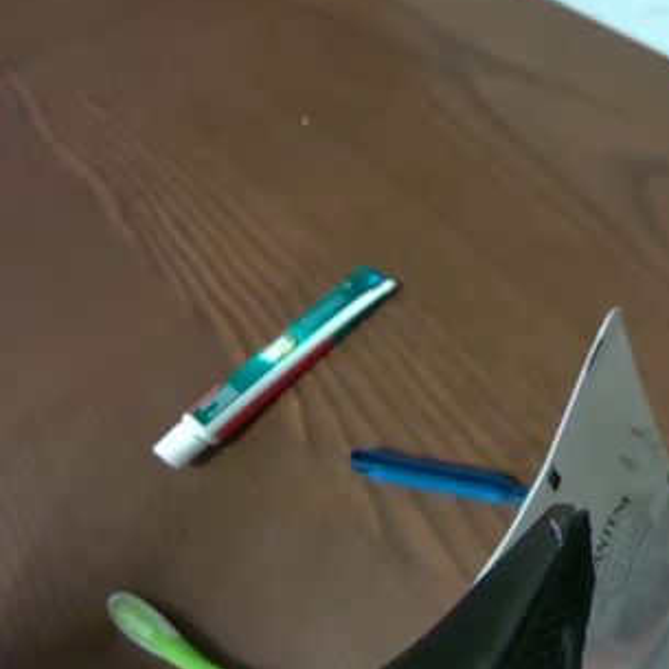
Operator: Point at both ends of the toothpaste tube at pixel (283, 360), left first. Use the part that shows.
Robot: (167, 462) and (383, 272)
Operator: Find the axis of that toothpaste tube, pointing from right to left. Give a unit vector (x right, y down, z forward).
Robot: (-0.71, 0.70, -0.12)
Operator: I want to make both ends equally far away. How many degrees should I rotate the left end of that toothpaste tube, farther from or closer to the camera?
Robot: Turn it 4 degrees farther from the camera
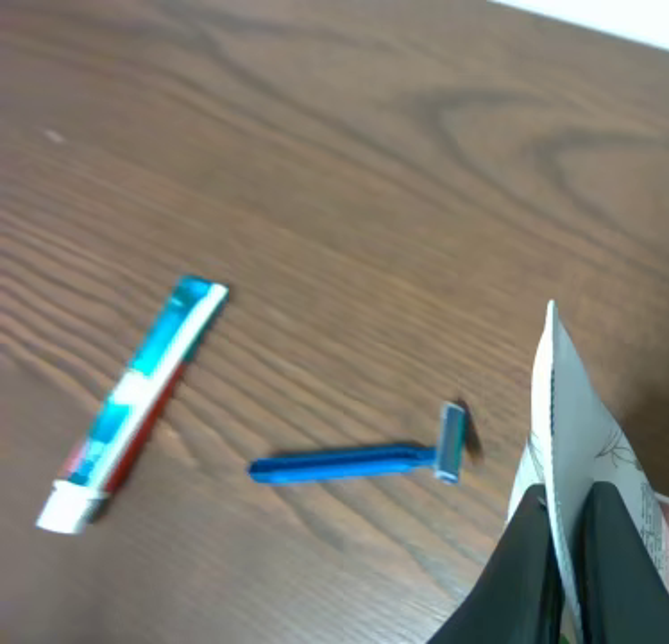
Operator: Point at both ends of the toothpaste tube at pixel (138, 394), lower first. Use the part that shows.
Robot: (57, 532) and (206, 277)
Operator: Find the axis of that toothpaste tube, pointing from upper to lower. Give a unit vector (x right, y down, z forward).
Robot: (-0.40, 0.89, -0.21)
